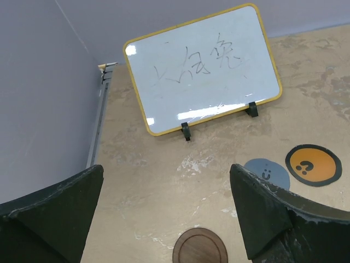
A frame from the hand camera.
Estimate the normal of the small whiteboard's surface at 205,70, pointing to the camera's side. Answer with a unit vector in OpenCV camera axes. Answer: (-0.04, -0.01, -1.00)
